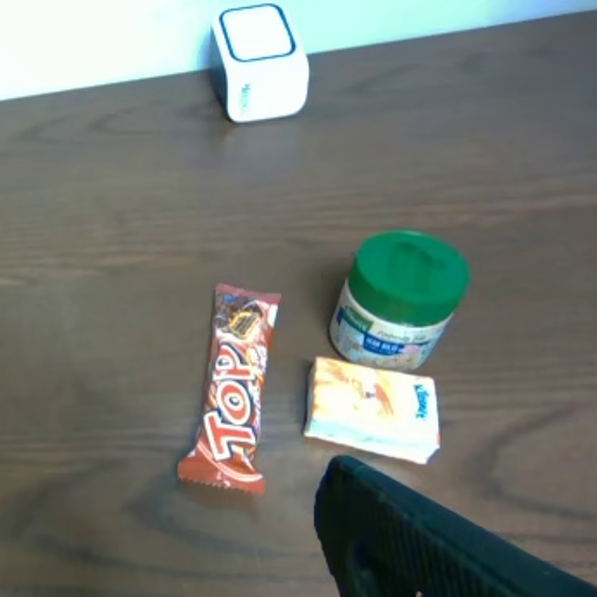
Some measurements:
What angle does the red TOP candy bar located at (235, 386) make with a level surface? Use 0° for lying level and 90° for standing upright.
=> 2°
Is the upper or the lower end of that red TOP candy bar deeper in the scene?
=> upper
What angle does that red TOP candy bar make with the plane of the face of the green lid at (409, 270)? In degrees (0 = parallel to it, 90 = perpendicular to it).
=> 1°
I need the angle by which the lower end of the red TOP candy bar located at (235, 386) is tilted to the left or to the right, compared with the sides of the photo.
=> 7° left
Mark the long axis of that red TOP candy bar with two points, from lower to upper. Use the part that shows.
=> (222, 488) and (247, 288)
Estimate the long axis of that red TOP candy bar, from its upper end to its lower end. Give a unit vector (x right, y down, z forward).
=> [-0.04, 0.77, -0.63]
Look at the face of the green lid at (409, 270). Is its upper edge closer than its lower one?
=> nope
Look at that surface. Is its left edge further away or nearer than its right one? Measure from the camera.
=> nearer
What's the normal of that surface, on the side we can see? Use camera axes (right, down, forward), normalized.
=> [0.14, -0.61, -0.78]
